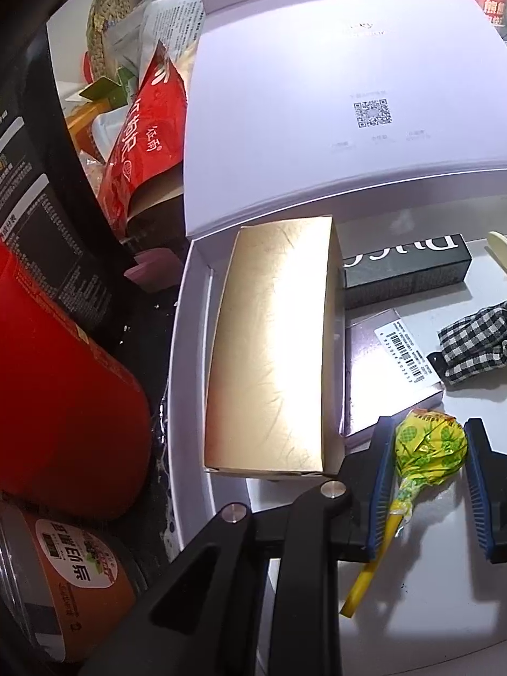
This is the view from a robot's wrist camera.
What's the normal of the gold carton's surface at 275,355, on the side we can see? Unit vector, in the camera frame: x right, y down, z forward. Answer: [-0.38, -0.40, -0.83]
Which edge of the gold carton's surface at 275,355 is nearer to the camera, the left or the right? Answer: The right edge
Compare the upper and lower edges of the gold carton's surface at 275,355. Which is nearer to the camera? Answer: The lower edge
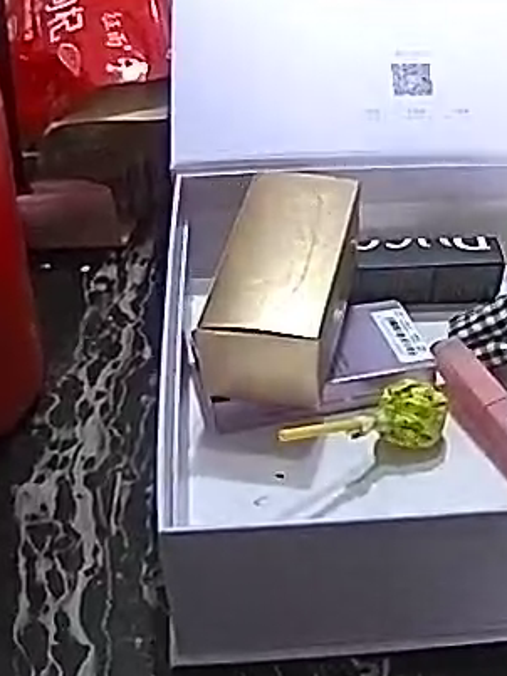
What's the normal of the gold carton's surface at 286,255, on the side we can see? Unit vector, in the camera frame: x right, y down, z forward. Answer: [-0.03, -0.73, -0.69]
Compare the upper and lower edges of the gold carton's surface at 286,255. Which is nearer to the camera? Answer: The lower edge
